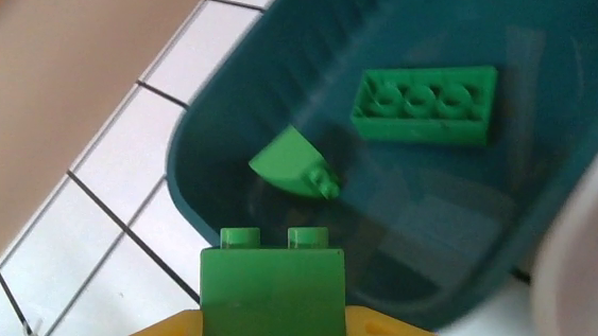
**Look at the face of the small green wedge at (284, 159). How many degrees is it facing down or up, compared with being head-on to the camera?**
up by 29°

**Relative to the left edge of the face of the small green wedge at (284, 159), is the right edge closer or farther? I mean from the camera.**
closer

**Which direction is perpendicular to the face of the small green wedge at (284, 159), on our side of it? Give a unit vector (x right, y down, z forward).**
[-0.38, -0.42, -0.82]

